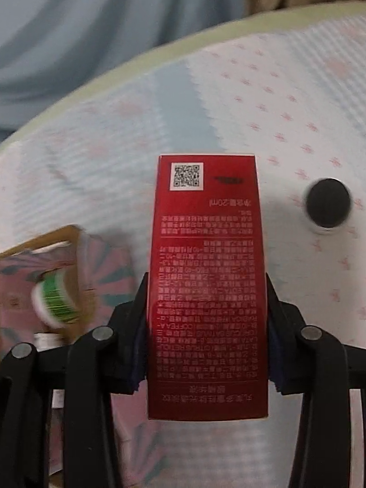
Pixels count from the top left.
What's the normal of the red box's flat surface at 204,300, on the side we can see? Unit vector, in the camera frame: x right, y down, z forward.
(-0.07, -0.22, -0.97)
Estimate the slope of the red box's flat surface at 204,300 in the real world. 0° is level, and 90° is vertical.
15 degrees
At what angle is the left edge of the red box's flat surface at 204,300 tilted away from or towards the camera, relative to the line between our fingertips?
0 degrees
